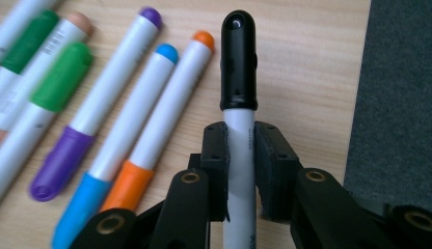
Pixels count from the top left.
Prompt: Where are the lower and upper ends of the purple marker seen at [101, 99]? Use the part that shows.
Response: [39, 200] and [156, 10]

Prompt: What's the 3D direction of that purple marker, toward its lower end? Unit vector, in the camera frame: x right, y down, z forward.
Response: [-0.48, 0.87, -0.09]

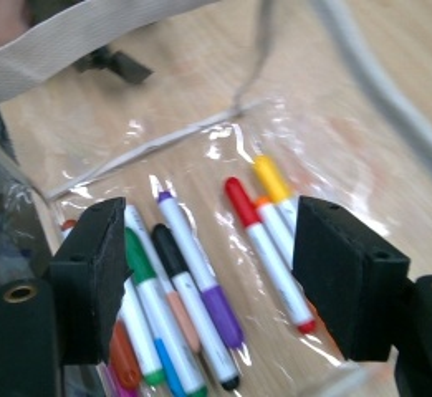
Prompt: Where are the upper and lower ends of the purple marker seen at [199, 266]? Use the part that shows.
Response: [162, 192] and [238, 347]

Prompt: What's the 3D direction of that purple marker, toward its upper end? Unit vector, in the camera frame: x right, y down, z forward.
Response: [-0.45, -0.83, 0.33]

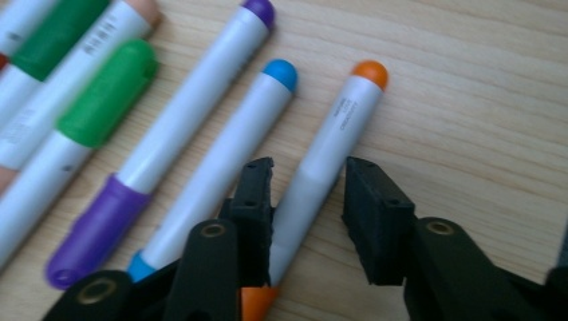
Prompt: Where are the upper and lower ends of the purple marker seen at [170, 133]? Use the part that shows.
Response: [268, 1] and [56, 286]

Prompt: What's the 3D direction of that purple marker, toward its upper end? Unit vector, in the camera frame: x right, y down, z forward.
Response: [0.58, -0.81, 0.05]

